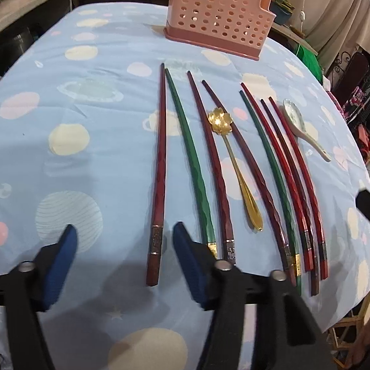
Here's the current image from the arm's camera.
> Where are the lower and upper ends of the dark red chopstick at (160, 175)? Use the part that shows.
(150, 286) and (162, 63)
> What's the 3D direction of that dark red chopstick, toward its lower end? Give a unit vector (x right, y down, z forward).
[0.01, 0.90, -0.44]
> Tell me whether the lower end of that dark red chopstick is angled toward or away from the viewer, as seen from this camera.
Toward.
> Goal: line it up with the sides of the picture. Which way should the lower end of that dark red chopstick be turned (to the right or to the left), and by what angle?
Turn it 3 degrees right.
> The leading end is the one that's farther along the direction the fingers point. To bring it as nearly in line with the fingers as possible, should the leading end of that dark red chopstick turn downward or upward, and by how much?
Turn it 47 degrees down.
